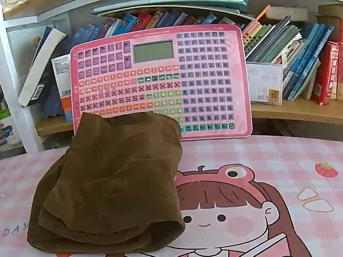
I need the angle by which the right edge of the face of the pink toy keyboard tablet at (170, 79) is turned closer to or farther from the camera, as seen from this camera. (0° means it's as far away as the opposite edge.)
closer by 5 degrees
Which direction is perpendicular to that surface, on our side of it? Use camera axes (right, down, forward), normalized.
x=-0.07, y=-0.05, z=-1.00
